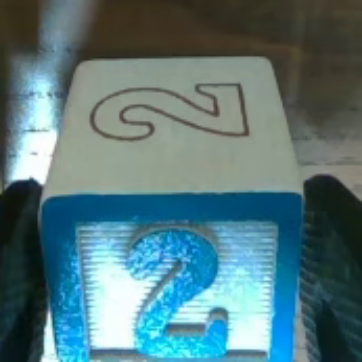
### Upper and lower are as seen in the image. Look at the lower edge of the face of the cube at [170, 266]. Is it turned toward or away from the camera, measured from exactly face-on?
Away.

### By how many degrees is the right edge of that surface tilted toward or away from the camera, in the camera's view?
0°.

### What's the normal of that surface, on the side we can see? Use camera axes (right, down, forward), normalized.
x=0.01, y=0.54, z=-0.84

